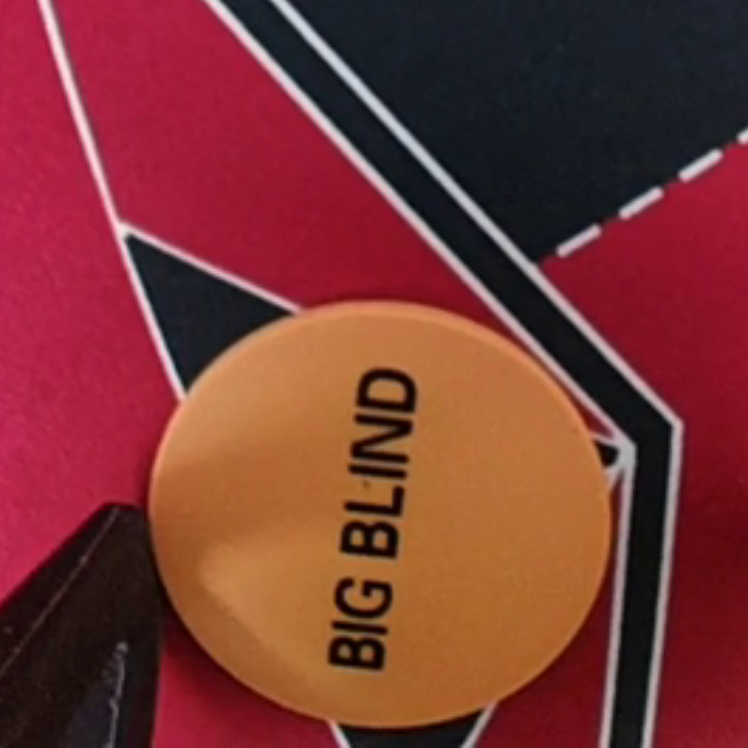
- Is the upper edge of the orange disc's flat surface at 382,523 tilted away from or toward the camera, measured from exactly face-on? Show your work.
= Normal (right, down, forward): [-0.05, 0.20, -0.98]
Result: Toward
